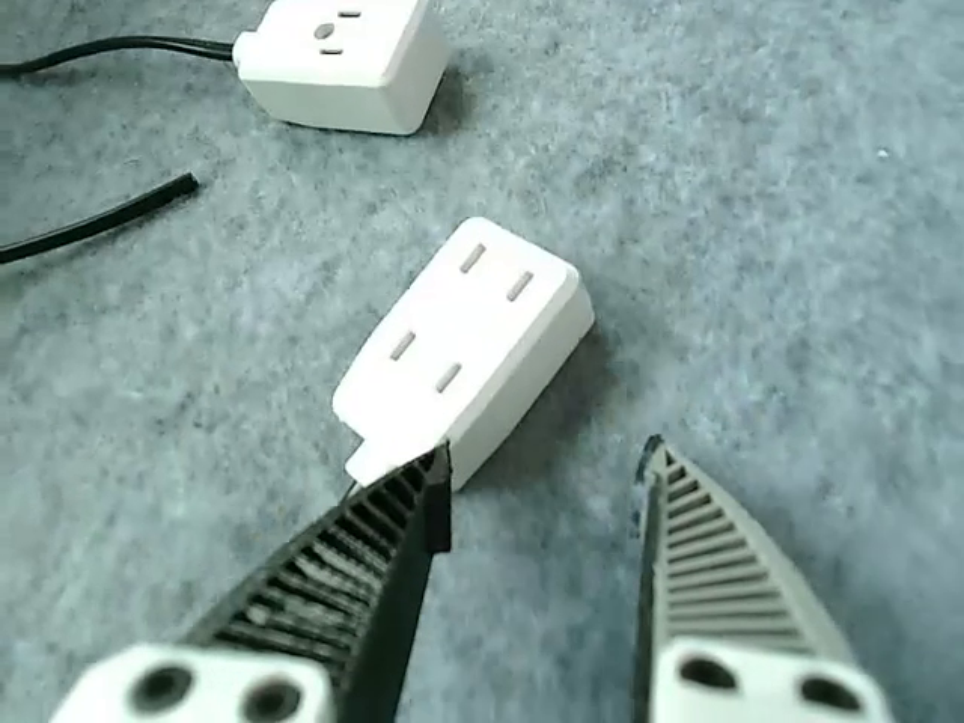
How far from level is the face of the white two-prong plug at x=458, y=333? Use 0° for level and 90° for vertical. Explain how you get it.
Normal (right, down, forward): (-0.33, -0.38, -0.87)
Up: (-0.24, -0.39, -0.89)
Result: 5 degrees.

